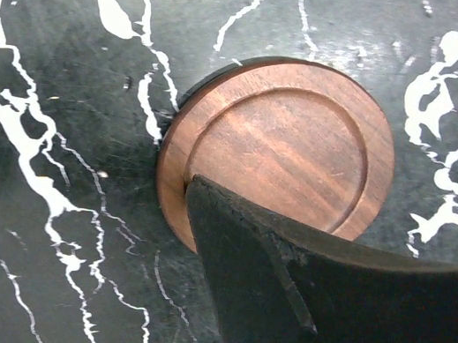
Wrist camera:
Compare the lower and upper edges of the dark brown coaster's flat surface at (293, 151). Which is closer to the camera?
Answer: the upper edge
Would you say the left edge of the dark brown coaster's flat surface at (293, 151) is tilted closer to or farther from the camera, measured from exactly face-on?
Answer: closer to the camera
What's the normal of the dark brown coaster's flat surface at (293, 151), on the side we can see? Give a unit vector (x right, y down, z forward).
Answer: (0.17, 0.35, -0.92)
